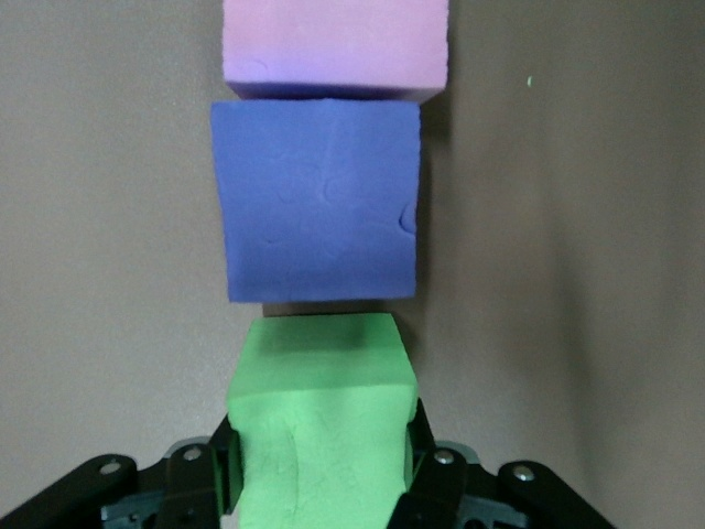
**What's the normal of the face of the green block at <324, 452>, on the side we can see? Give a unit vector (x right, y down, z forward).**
[0.08, 0.16, -0.98]

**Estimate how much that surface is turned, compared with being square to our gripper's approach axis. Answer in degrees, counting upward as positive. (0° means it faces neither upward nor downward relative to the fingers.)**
-5

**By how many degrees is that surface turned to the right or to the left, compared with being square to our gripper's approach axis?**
5 degrees to the right

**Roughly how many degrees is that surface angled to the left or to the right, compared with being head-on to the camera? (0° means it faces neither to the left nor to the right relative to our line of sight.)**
2 degrees to the right

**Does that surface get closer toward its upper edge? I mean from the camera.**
Yes

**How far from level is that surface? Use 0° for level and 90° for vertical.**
2 degrees

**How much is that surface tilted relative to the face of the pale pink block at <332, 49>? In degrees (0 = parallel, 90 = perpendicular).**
6 degrees

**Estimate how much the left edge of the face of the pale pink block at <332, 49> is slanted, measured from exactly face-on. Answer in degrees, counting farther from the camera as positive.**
-1

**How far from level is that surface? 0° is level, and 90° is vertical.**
4 degrees

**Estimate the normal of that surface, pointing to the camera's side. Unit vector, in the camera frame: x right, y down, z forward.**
[0.06, 0.26, -0.96]

